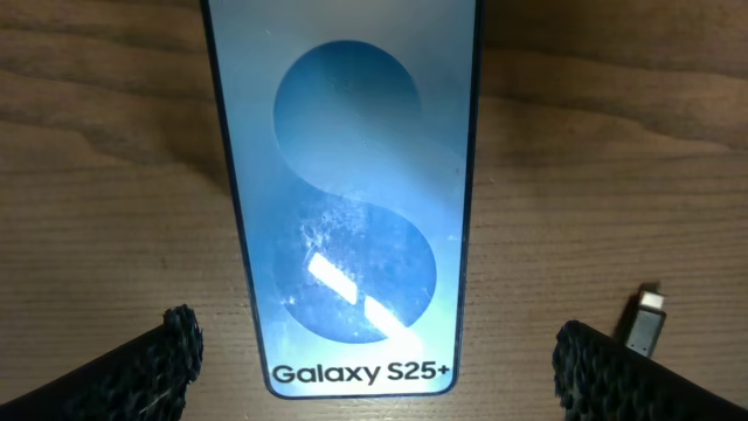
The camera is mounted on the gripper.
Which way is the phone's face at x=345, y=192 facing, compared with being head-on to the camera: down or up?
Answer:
Down.
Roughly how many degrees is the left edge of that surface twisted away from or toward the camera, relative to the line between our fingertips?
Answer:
2 degrees toward.
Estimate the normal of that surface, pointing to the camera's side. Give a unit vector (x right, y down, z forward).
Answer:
x=0.02, y=0.37, z=-0.93
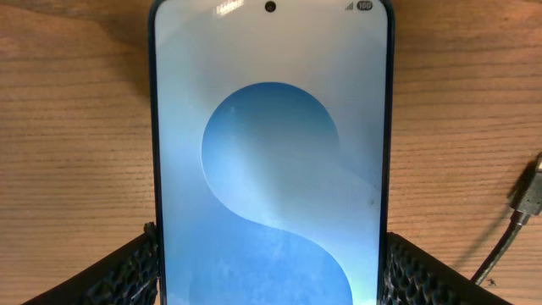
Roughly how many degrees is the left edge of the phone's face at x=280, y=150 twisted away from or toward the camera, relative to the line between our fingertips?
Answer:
2 degrees toward.
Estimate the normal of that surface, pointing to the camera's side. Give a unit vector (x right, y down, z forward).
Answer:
x=0.02, y=0.19, z=-0.98
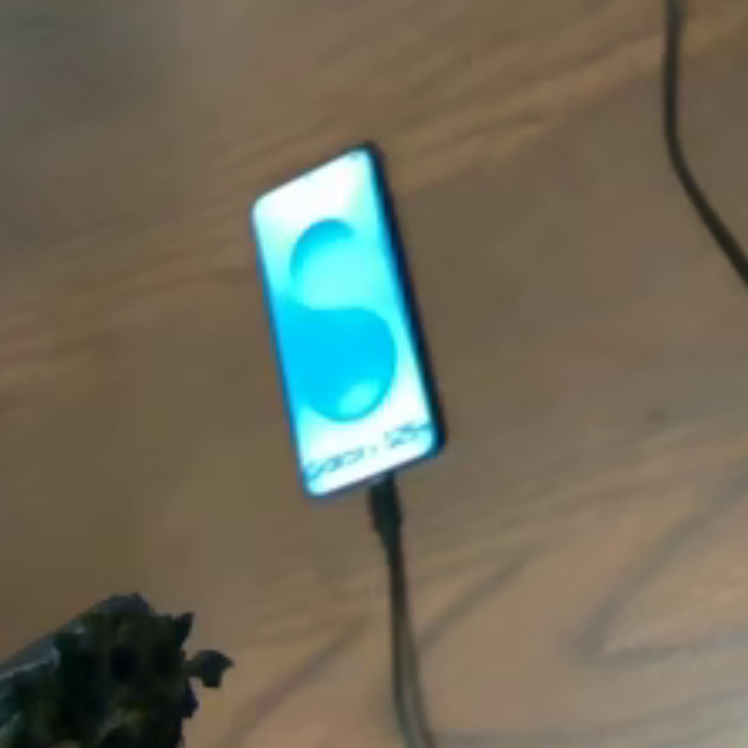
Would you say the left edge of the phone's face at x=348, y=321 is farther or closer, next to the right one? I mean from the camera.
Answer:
Farther.
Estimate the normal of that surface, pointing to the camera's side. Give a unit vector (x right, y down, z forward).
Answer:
x=-0.56, y=-0.08, z=-0.83
